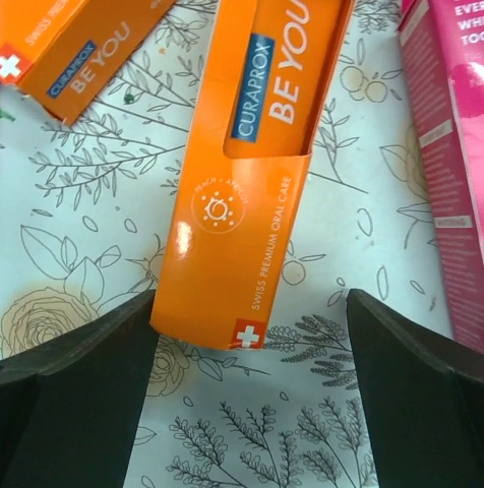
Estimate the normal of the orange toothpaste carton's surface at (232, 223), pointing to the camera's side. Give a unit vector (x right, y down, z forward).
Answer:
x=-0.02, y=0.09, z=-1.00
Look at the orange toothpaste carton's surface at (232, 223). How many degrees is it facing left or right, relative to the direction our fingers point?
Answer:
Right by 2 degrees
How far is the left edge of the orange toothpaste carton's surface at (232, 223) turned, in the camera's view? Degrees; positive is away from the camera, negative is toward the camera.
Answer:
2
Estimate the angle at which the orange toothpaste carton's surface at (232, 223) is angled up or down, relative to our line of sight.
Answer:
Down by 2 degrees
